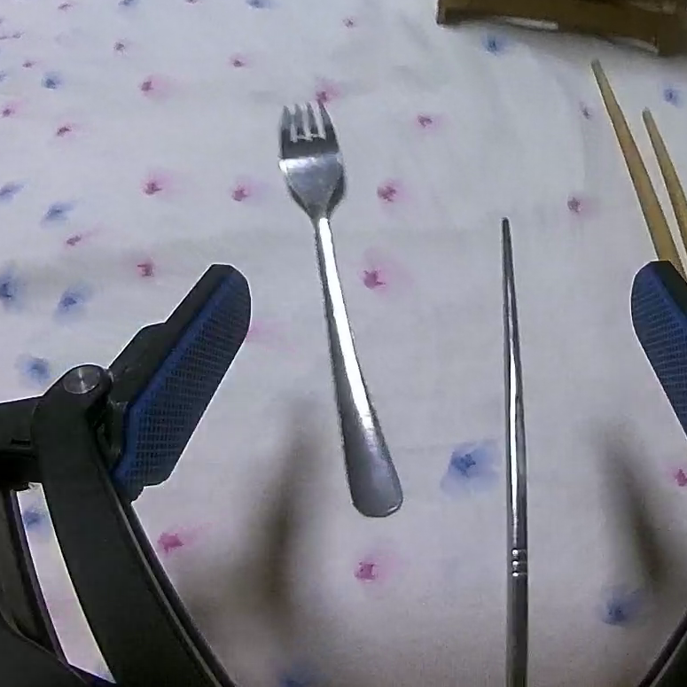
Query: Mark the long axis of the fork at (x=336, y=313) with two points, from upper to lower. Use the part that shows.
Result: (x=305, y=104) and (x=380, y=518)
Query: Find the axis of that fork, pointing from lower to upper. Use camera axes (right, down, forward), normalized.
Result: x=-0.16, y=-0.92, z=0.35
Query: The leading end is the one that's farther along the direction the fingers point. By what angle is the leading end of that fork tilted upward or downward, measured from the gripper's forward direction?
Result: 32 degrees up
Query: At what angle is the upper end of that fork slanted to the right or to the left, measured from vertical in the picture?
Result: 10 degrees left
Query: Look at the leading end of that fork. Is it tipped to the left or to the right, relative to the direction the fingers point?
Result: Left
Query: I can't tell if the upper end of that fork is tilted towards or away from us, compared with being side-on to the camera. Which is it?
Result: Away
